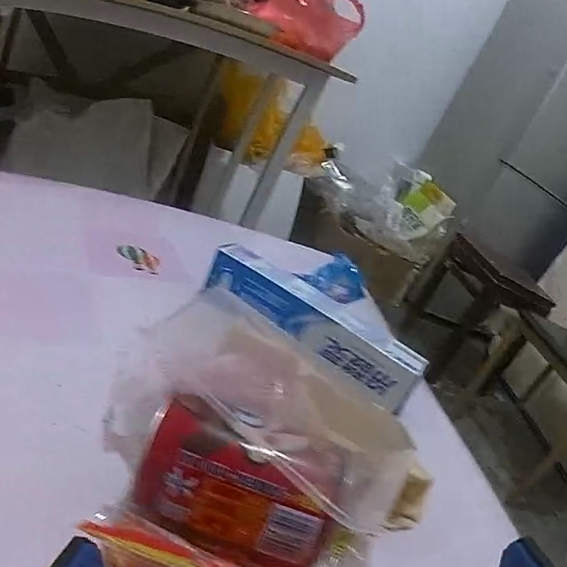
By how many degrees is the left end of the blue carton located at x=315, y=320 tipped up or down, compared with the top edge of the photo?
Up by 35 deg.
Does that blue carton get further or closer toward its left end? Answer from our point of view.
Further.
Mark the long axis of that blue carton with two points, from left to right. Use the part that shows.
x=215, y=252 and x=412, y=392
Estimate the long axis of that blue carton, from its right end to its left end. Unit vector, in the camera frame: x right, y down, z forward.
x=-0.79, y=-0.55, z=0.29
